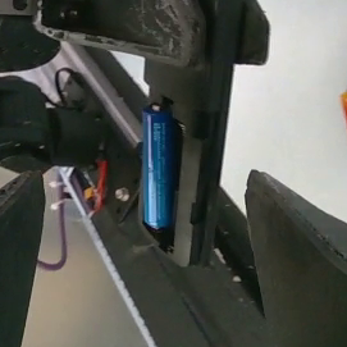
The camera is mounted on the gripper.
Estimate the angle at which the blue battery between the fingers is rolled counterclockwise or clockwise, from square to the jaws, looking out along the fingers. clockwise by 2°
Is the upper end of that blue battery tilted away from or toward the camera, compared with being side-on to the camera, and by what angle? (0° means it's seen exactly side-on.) toward by 27°
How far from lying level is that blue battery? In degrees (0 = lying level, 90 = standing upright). 18°
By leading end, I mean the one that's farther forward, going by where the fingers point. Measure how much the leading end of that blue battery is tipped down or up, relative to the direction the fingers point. up by 60°
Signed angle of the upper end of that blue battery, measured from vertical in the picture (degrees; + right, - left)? 2
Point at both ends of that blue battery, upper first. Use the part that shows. (161, 105) and (158, 229)
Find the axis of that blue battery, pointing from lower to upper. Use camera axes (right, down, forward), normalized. (0.04, -0.89, -0.45)
